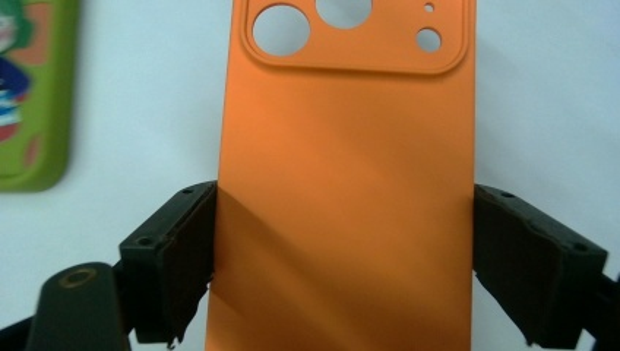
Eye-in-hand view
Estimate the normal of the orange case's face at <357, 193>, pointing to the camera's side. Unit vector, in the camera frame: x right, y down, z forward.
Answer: (-0.02, -0.05, -1.00)
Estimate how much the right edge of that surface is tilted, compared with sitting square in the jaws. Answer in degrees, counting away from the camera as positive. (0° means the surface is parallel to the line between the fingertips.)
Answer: -2
